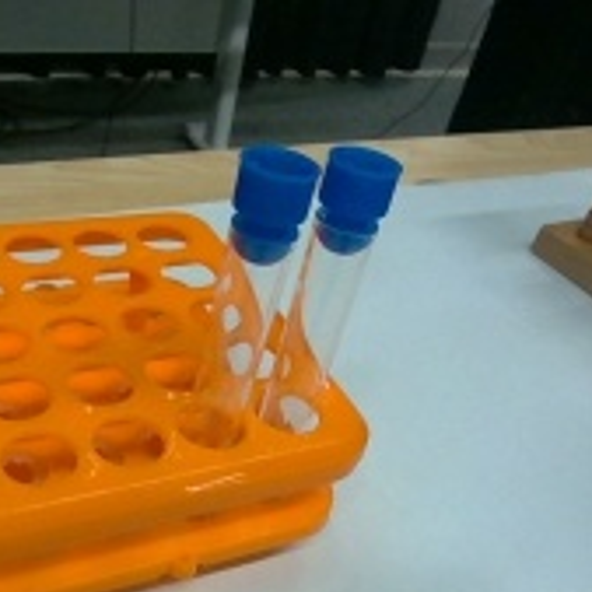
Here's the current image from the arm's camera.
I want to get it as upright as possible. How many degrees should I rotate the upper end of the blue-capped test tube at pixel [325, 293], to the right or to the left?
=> 0 degrees.
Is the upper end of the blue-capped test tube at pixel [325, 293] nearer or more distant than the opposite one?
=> Nearer.
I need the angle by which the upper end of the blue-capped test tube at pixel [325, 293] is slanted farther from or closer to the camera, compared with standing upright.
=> Farther by 2 degrees.
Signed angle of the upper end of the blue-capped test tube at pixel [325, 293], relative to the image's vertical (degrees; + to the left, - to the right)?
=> -18
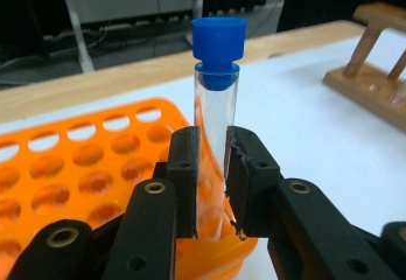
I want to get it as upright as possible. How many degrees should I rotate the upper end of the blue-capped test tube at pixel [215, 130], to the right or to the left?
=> Turn it right by 4 degrees.
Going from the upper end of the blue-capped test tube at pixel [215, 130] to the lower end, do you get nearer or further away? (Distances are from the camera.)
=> Further away.
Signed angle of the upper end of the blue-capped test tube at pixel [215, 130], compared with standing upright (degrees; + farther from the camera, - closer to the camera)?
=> 14
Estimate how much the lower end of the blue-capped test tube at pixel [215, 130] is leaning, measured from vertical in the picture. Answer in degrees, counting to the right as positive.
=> -4
